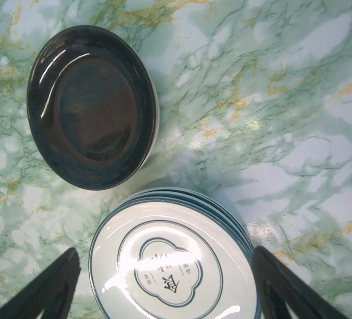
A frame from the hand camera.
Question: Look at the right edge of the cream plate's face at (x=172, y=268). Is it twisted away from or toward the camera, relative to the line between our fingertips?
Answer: Toward.

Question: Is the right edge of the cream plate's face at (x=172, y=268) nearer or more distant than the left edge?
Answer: Nearer.

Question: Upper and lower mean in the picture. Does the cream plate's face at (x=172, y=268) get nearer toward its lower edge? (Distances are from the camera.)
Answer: No.

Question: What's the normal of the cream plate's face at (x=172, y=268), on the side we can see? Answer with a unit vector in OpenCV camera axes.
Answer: (-0.18, 0.20, -0.96)

